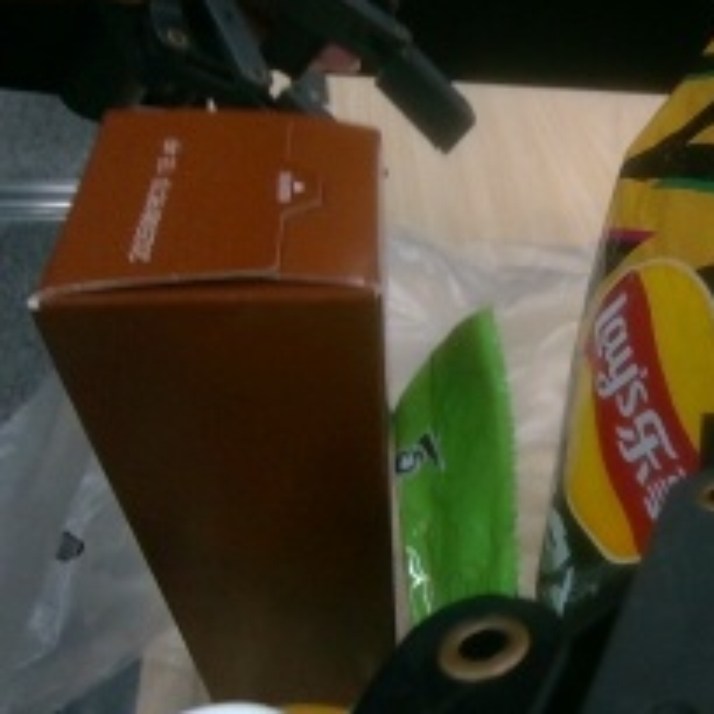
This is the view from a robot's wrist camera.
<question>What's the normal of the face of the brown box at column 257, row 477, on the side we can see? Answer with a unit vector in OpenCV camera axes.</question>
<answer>(-0.02, 0.73, -0.69)</answer>
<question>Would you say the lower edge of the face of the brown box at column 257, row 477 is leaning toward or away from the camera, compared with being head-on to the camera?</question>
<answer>Away.</answer>
